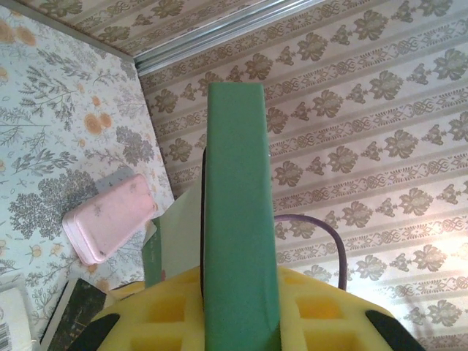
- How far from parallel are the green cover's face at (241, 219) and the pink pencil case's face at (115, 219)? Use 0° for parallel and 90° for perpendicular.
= 67°.
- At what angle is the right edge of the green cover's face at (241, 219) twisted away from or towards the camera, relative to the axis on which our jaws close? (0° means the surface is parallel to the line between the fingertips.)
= 4° away.
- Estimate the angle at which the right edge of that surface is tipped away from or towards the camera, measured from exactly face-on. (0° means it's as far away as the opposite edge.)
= 4° away.
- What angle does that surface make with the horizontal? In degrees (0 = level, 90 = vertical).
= 67°.
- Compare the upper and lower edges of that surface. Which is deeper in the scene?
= Upper.
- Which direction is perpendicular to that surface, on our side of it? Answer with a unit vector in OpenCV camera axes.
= x=0.05, y=-0.40, z=-0.91
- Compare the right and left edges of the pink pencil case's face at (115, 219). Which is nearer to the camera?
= Left.
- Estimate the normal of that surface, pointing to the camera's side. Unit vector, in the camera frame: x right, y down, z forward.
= x=0.93, y=-0.26, z=-0.27
